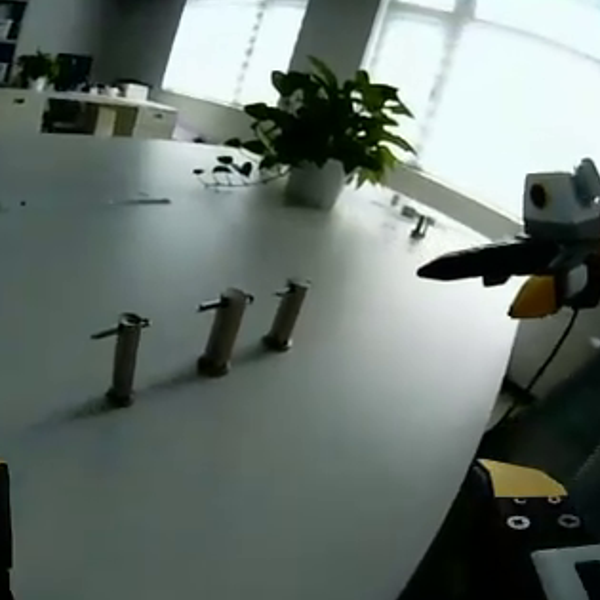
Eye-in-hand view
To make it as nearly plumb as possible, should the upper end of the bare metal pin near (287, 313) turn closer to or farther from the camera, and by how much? Turn it 6° closer to the camera.
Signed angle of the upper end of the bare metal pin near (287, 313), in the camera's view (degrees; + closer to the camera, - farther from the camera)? 21
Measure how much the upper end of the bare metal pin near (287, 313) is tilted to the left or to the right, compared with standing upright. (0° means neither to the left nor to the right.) 2° left.
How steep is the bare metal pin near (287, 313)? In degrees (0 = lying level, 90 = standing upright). 84°.
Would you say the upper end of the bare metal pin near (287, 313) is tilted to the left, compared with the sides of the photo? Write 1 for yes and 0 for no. 0
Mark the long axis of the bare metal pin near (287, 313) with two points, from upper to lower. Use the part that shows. (300, 278) and (274, 349)
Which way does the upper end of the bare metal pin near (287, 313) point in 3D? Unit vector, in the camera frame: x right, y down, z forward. (0.32, -0.89, -0.32)
